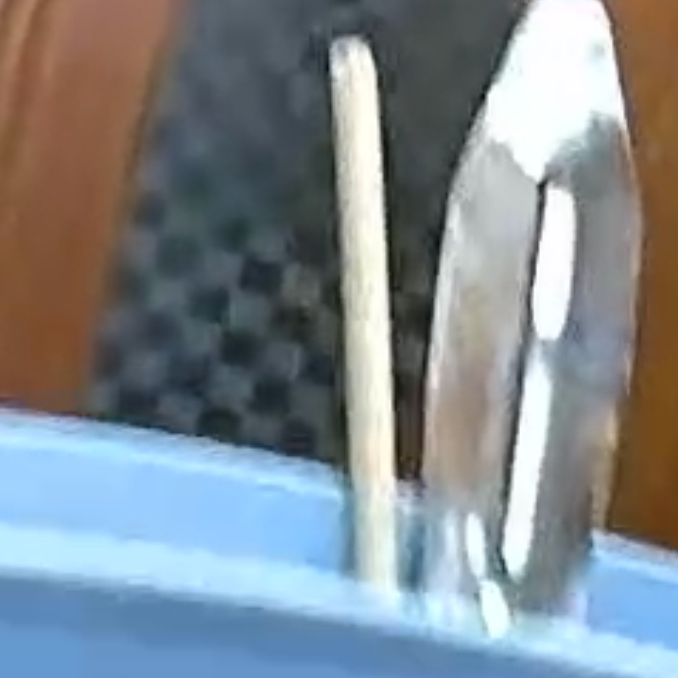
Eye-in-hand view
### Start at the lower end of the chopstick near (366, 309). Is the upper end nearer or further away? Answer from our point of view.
Further away

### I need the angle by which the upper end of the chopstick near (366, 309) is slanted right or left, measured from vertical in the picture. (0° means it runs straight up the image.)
Left by 3°

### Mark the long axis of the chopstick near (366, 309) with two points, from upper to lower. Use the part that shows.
(350, 35) and (375, 588)

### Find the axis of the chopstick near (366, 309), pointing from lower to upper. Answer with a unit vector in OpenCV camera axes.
x=-0.02, y=-0.99, z=0.13

